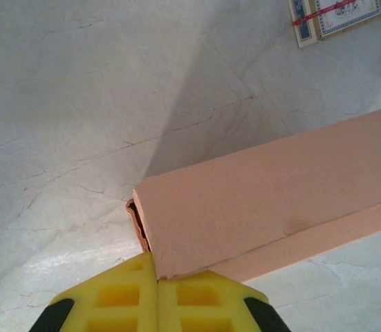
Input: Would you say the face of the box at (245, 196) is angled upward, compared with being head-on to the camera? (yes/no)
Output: Yes
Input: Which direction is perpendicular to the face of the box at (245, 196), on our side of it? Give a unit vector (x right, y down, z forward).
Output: x=-0.05, y=-0.75, z=-0.66
